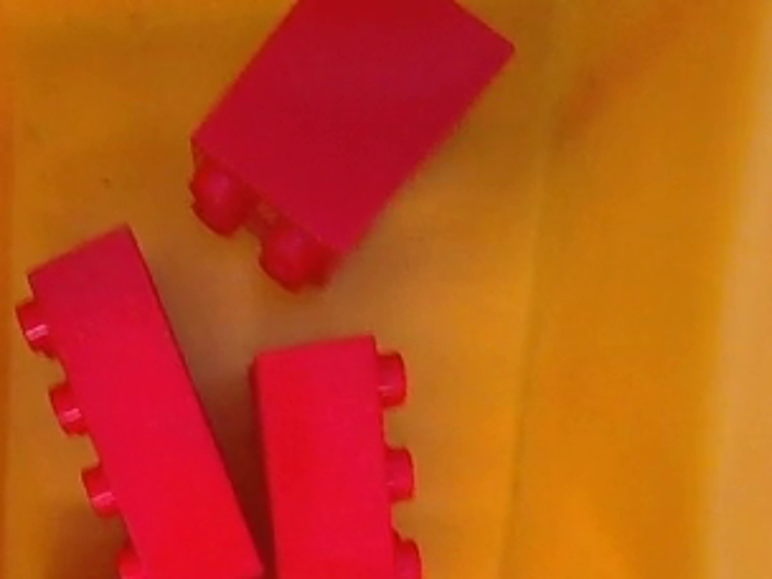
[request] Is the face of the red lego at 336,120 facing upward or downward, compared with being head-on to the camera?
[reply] Up.
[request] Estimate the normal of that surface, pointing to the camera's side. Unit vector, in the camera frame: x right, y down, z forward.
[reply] (0.13, -0.14, -0.98)
